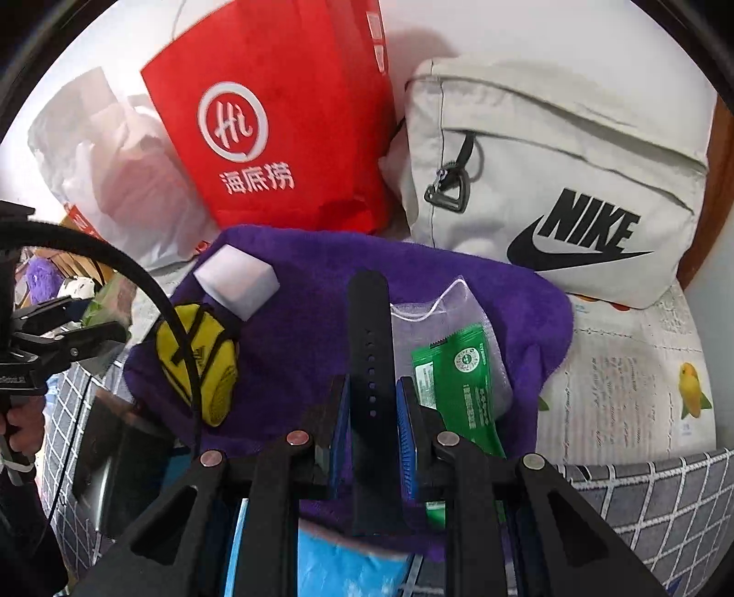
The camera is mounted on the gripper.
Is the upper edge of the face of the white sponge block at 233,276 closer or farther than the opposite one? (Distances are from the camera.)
Farther
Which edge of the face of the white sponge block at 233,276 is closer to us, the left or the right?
Right
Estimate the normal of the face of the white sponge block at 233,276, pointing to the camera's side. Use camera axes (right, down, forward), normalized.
x=-0.10, y=-0.60, z=-0.79
